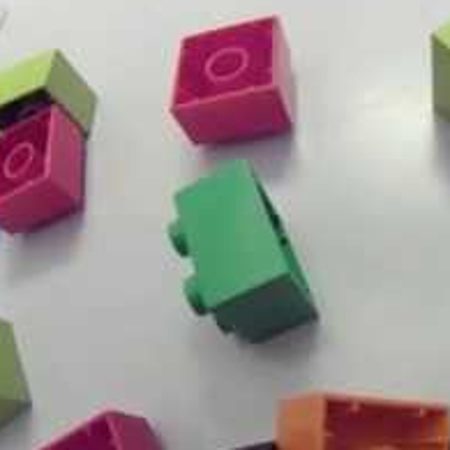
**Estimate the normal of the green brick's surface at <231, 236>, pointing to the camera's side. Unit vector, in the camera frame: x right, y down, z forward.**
(-0.35, -0.43, -0.83)

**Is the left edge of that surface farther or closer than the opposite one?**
Farther

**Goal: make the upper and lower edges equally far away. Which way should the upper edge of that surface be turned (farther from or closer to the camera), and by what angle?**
Turn it 26° closer to the camera

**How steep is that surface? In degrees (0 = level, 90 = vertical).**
0°

